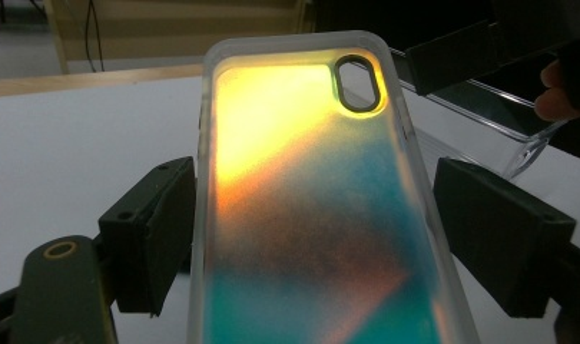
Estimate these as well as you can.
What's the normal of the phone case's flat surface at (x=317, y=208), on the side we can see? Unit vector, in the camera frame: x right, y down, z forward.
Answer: [-0.02, -0.44, -0.90]
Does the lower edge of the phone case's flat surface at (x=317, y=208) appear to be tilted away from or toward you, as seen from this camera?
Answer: Toward me
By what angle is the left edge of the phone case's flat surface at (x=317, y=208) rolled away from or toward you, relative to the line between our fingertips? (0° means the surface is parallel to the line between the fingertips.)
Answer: Away from me by 3 degrees
